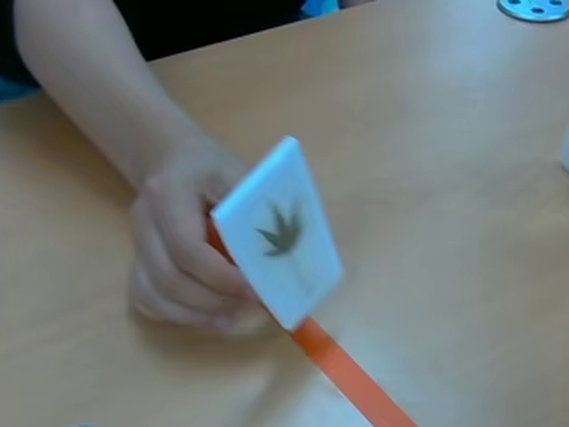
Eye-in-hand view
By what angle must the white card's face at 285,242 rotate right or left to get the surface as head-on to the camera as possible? turn it 52° left
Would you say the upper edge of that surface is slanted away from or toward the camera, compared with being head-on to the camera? toward the camera
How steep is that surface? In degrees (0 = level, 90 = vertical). 77°
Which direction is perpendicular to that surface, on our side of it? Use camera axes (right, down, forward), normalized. (0.78, 0.14, -0.61)
